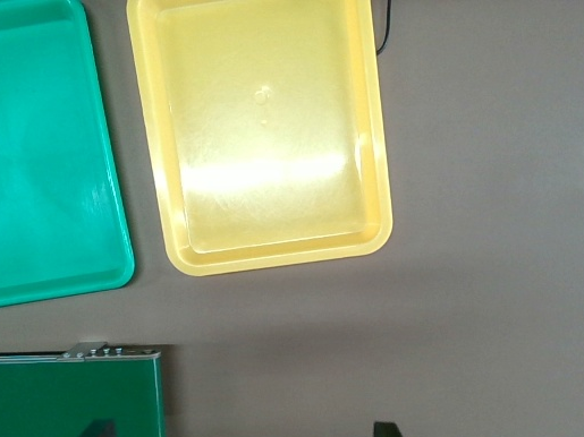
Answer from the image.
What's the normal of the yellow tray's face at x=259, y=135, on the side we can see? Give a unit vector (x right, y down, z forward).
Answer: [0.02, 0.02, -1.00]
